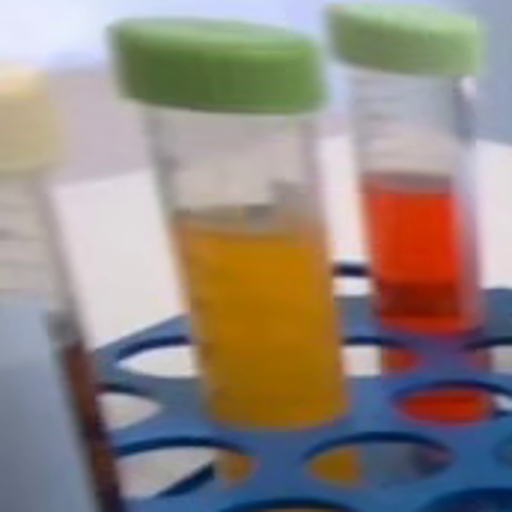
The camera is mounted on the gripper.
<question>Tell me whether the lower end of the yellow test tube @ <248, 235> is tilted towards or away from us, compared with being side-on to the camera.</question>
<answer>away</answer>
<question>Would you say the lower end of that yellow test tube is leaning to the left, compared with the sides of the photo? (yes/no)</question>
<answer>no</answer>
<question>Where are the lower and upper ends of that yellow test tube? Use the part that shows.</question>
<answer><279, 429> and <214, 20></answer>
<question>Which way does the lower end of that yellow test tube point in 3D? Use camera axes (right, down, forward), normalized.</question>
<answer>x=0.07, y=0.96, z=0.28</answer>
